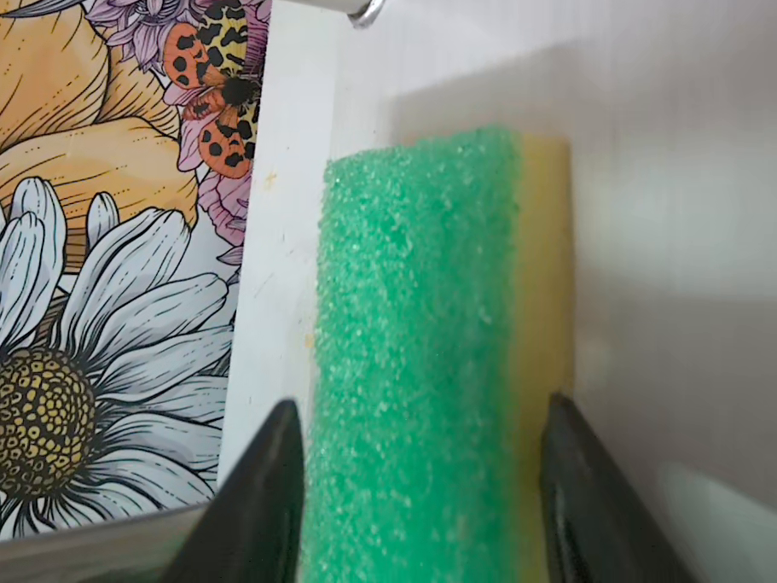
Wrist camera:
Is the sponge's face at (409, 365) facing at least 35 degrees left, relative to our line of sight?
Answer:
Yes
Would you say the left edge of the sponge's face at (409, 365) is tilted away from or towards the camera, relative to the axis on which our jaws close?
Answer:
Away
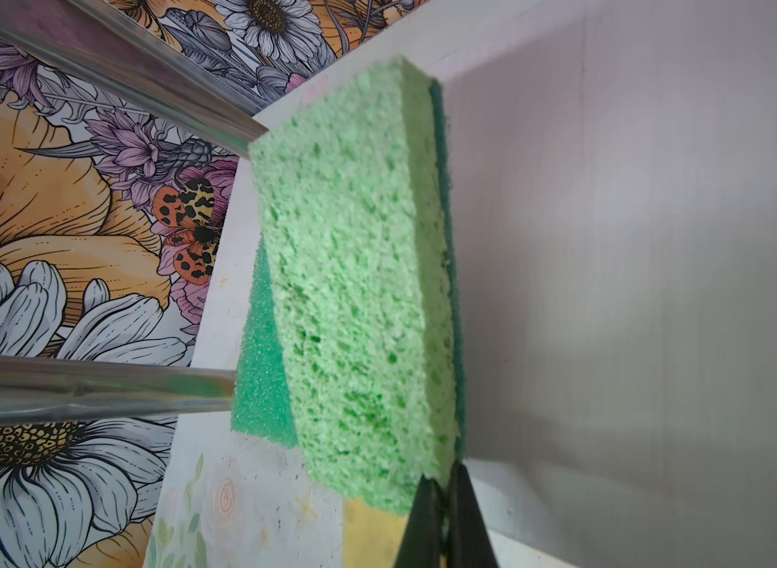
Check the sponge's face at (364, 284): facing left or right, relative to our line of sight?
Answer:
Left
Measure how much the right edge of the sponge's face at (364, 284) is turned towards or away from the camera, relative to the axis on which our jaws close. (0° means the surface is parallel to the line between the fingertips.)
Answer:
31 degrees towards
